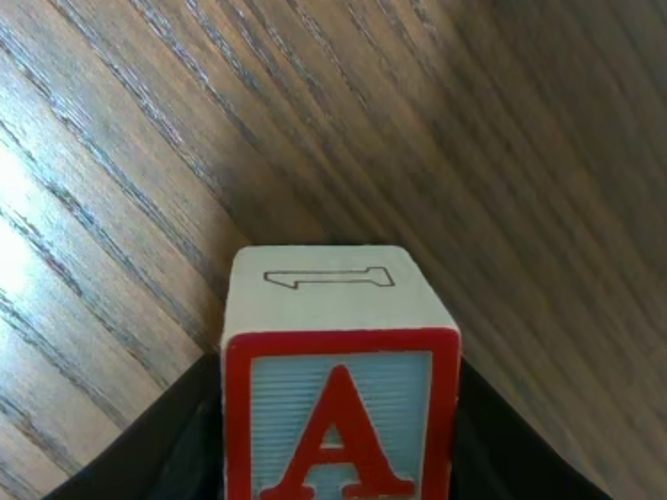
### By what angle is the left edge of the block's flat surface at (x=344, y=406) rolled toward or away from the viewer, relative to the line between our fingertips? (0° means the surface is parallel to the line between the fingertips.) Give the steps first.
Normal (right, down, forward): (0.12, 0.27, -0.95)
Line between the fingertips: (1.00, 0.01, 0.01)
Result: 6 degrees toward

